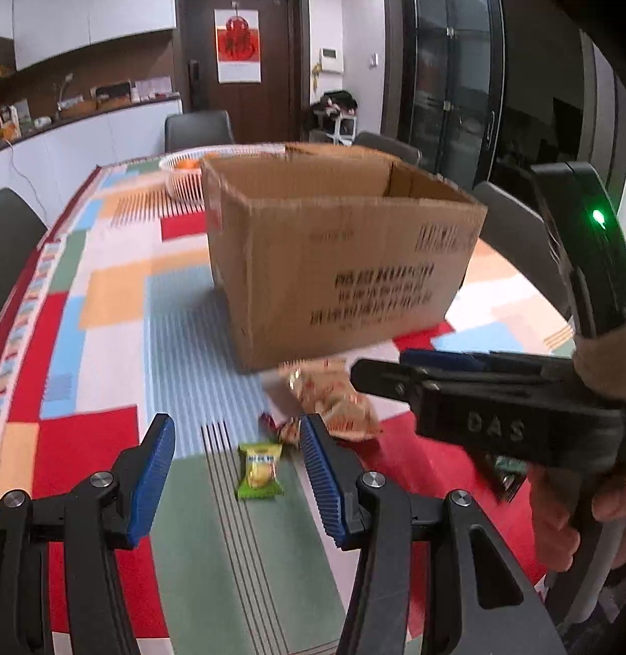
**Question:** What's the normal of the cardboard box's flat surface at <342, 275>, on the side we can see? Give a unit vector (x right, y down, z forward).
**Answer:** (0.39, 0.67, -0.63)

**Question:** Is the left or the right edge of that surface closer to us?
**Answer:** left

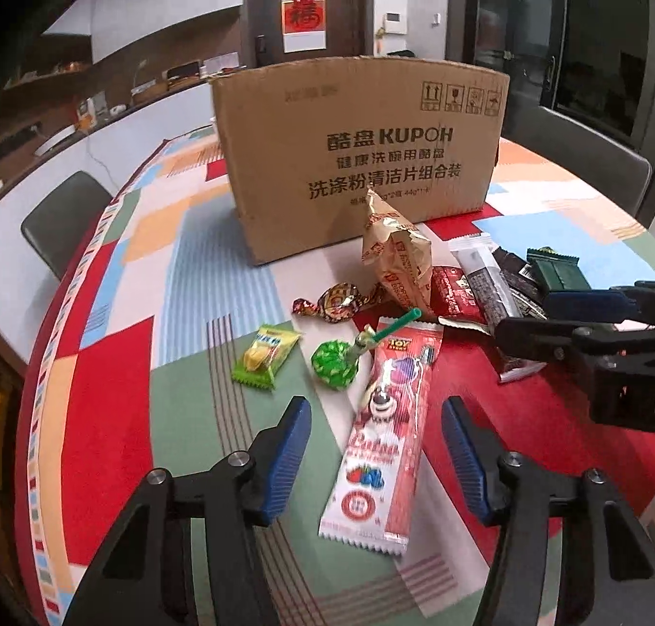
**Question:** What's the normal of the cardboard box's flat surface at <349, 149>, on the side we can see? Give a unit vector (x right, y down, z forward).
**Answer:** (0.32, 0.69, -0.64)

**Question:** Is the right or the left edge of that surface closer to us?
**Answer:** left

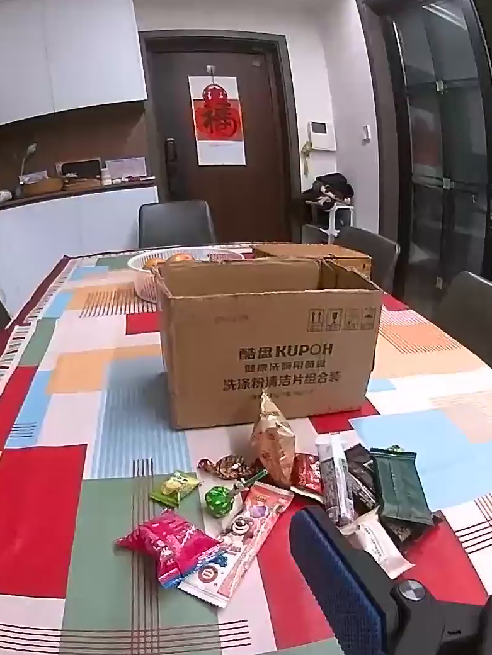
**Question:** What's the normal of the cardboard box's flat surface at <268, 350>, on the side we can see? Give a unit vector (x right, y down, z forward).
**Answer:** (0.26, 0.39, -0.88)

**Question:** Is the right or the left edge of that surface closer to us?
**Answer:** left

